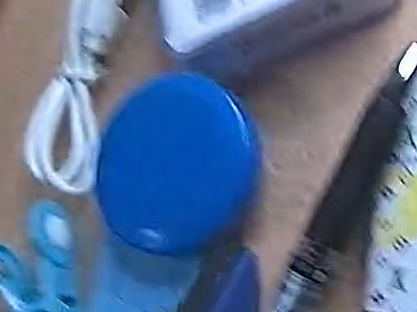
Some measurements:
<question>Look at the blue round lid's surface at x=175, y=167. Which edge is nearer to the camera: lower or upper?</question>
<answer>lower</answer>
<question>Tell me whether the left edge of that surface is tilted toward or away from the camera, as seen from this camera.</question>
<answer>away</answer>
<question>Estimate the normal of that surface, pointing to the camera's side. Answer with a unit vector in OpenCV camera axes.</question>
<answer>x=-0.45, y=-0.22, z=-0.87</answer>
